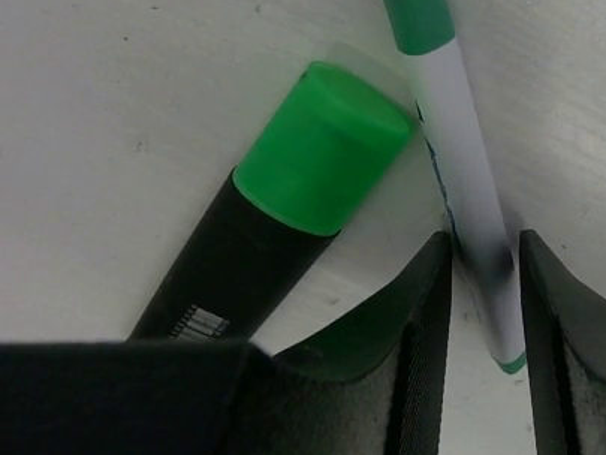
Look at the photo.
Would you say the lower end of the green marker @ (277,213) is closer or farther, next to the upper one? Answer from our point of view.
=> Farther
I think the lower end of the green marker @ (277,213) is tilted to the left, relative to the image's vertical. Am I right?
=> Yes
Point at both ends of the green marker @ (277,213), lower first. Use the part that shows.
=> (170,359) and (371,86)
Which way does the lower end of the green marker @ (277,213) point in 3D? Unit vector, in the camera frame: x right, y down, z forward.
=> x=-0.48, y=0.66, z=0.58
